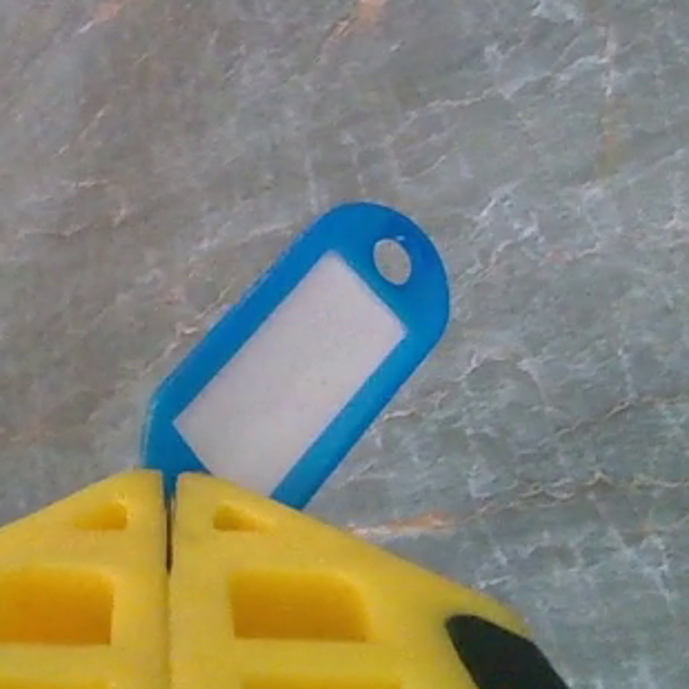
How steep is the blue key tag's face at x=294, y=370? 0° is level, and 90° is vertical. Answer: 47 degrees.
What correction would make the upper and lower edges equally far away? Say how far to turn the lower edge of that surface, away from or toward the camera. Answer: Turn it 8 degrees away from the camera.
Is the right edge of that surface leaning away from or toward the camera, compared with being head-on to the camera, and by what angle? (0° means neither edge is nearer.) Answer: 3 degrees away from the camera.
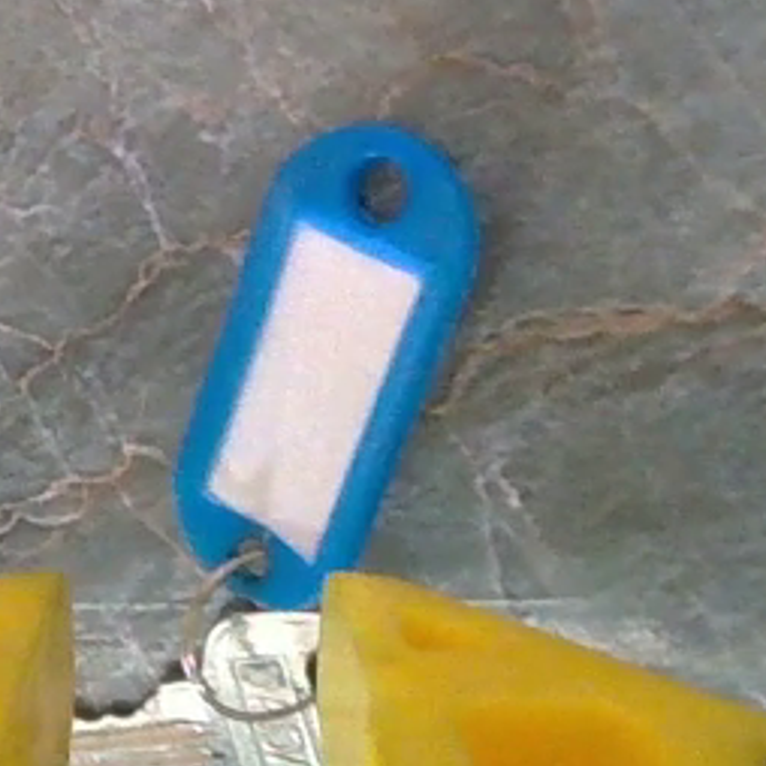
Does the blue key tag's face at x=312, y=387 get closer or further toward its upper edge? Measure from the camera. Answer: Closer.
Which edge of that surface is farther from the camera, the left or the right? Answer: The left edge.
